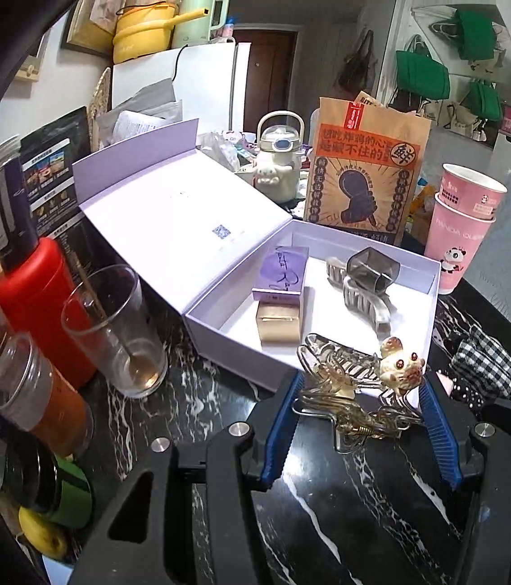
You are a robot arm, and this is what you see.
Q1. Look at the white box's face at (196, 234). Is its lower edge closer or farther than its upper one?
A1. Closer

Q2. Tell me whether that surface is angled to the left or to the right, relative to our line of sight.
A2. Right

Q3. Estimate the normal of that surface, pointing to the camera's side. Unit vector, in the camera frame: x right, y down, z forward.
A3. [0.27, -0.54, -0.80]

